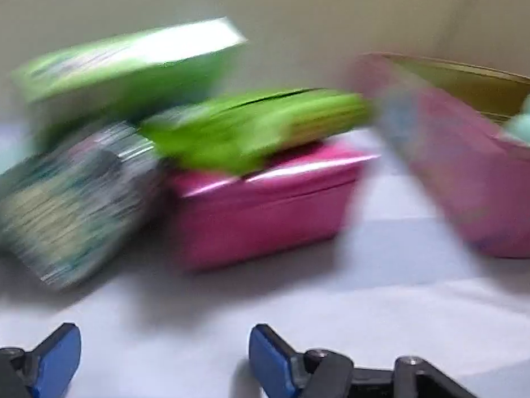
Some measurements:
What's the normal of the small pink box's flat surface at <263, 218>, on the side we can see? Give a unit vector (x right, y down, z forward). x=0.44, y=0.56, z=-0.70
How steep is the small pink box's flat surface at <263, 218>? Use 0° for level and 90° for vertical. 84 degrees
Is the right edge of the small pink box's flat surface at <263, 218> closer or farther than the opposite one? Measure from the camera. farther
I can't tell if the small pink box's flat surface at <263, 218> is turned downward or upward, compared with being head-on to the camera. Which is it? down
